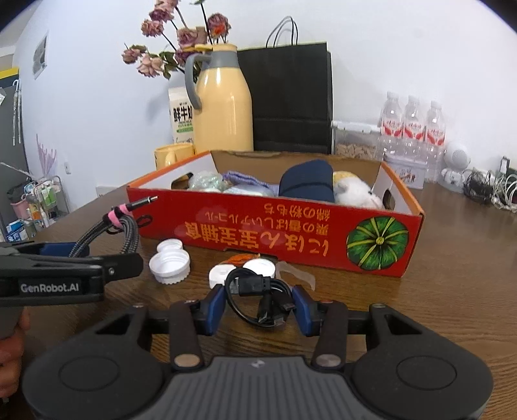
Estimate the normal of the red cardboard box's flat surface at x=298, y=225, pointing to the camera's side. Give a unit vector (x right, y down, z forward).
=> x=-0.29, y=0.44, z=-0.85
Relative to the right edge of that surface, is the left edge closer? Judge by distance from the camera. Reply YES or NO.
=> NO
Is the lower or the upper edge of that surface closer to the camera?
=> The upper edge
